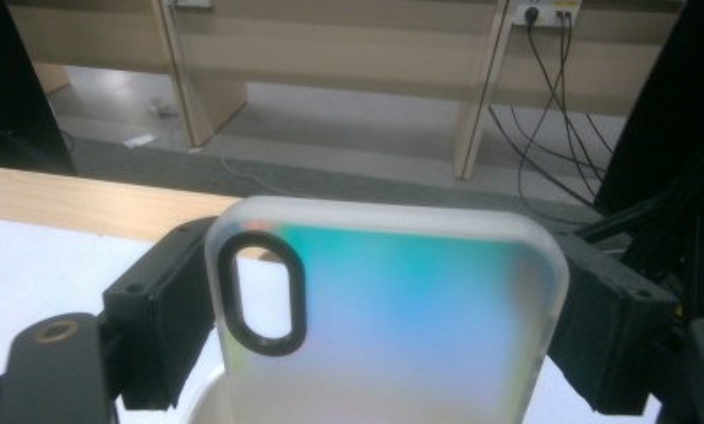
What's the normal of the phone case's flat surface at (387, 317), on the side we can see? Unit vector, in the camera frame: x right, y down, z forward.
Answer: (-0.04, 0.38, -0.93)
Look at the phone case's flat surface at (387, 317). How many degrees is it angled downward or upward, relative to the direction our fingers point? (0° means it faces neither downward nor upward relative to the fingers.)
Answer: 4° down
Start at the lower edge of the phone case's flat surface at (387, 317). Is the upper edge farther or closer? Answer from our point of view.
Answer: Closer
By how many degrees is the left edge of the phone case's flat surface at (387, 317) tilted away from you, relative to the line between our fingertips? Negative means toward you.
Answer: 5
